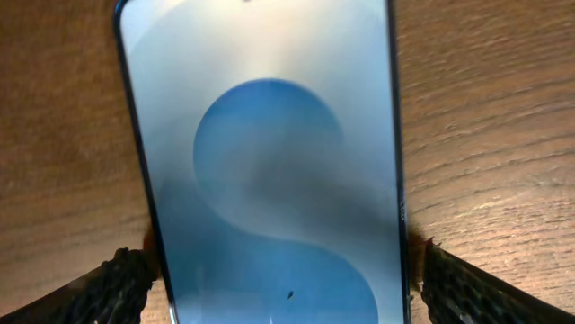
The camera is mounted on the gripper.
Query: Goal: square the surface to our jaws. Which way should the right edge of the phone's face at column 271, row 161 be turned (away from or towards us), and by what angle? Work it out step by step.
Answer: Normal (right, down, forward): [0.00, 0.14, -0.99]
Line between the fingertips: [1.00, 0.01, 0.00]
Result: 0 degrees
